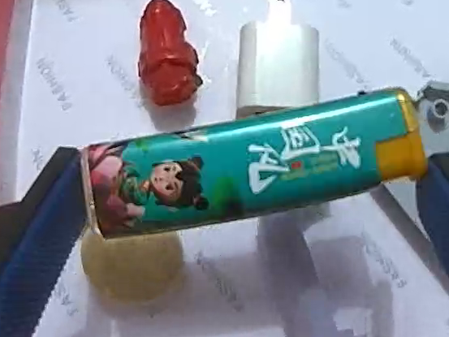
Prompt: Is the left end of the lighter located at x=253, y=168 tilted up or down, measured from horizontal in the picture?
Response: Down

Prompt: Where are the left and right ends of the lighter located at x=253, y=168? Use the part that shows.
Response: x=83, y=198 and x=420, y=127

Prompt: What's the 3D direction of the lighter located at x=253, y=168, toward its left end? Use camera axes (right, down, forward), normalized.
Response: [-0.98, 0.20, 0.01]

